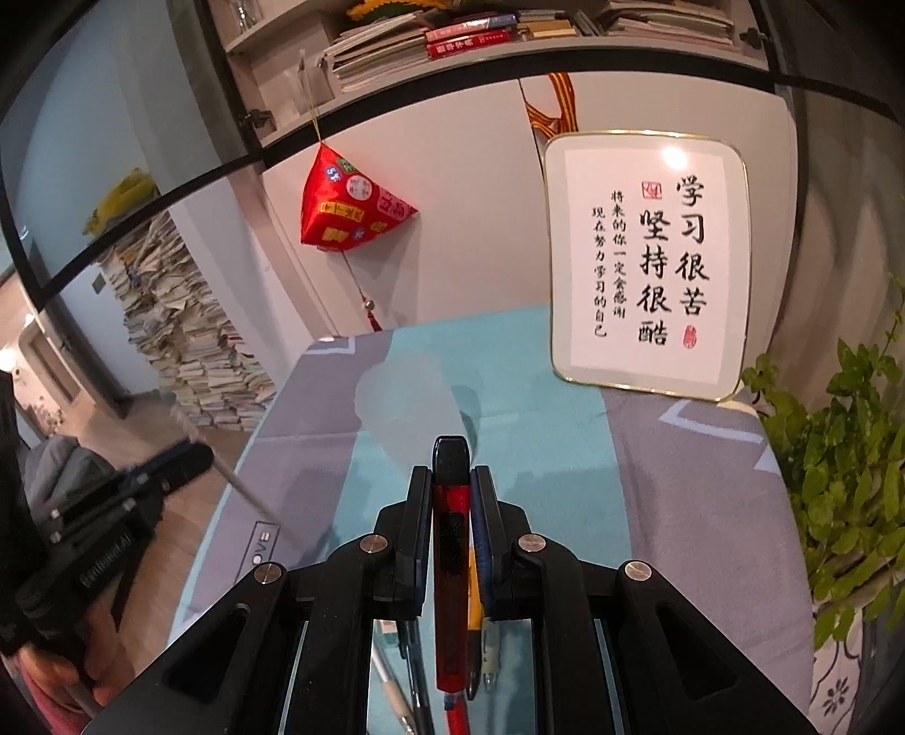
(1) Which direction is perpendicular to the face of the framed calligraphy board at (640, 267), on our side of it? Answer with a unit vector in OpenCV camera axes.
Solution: x=-0.50, y=0.29, z=-0.81
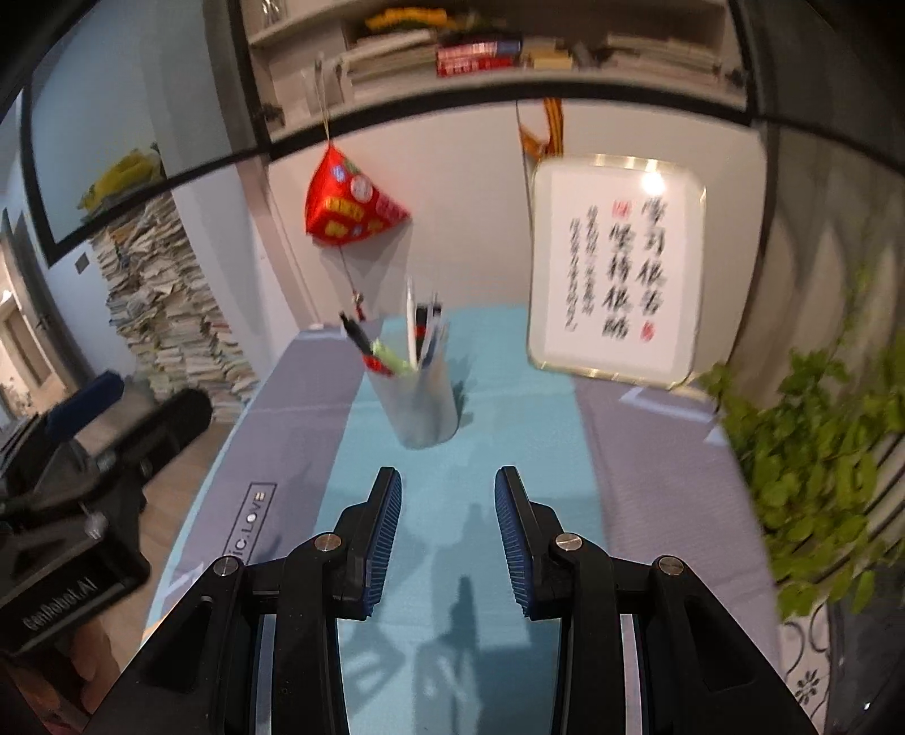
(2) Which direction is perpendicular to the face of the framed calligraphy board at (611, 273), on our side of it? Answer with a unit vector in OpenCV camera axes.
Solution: x=-0.44, y=0.23, z=-0.87
